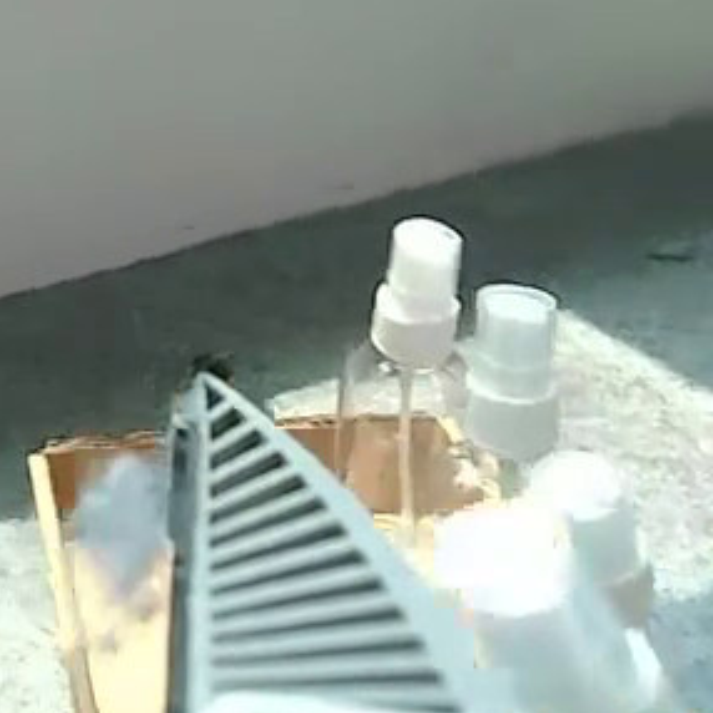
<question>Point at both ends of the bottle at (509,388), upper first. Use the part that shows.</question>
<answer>(516,285) and (501,493)</answer>
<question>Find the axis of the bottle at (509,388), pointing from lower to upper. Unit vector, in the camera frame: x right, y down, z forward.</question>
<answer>(0.02, -0.86, -0.52)</answer>
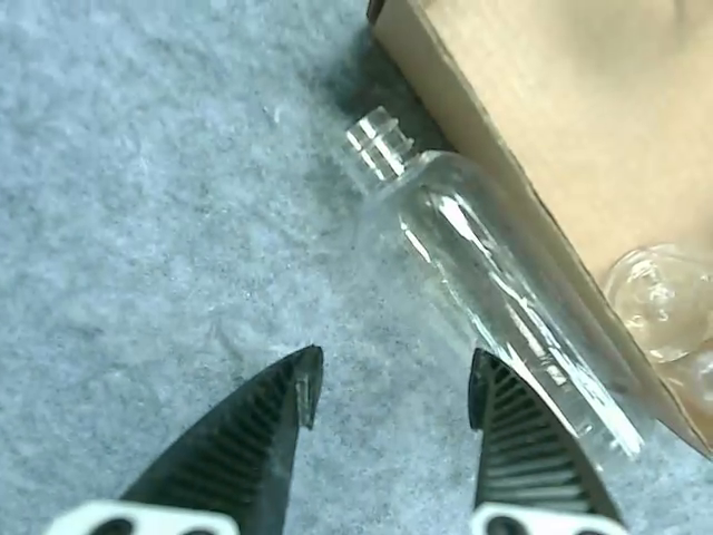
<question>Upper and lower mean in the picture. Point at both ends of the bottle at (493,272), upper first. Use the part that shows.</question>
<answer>(361,119) and (646,449)</answer>
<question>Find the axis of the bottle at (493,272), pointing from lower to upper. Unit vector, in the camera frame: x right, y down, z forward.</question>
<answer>(-0.67, -0.72, -0.16)</answer>
